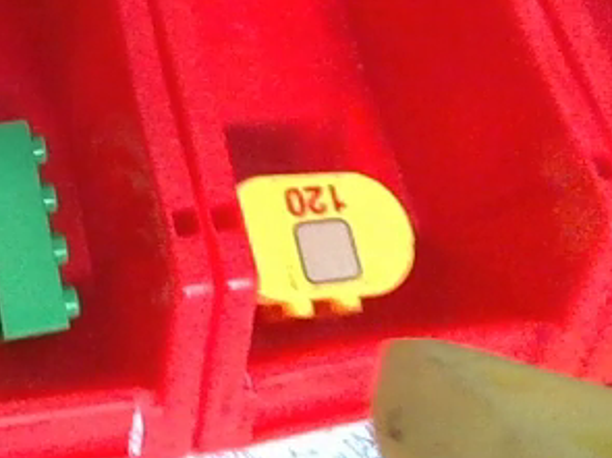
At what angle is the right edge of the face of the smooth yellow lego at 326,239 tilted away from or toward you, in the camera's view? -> Away from me by 29 deg.
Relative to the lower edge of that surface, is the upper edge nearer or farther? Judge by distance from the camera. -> Farther.
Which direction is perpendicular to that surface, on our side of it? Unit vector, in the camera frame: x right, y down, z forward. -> (0.45, -0.22, -0.87)
